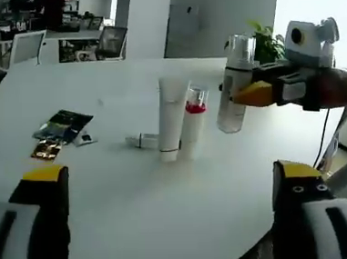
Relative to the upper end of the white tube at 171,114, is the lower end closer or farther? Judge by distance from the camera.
Farther.
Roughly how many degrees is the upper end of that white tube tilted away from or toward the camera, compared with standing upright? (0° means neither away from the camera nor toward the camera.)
Away by 1°.
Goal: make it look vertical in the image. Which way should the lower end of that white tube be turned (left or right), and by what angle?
Turn it right by 6°.
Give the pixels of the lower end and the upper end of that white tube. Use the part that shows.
167,152 and 175,76
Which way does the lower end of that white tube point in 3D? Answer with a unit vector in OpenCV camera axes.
x=-0.09, y=0.85, z=0.52
